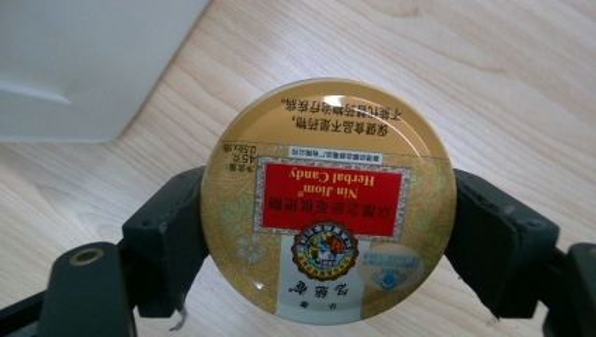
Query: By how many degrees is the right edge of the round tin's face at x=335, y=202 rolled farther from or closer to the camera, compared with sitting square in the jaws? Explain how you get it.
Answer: Normal (right, down, forward): (0.00, 0.17, -0.99)
Line between the fingertips: (1.00, 0.01, 0.01)
Result: 0 degrees
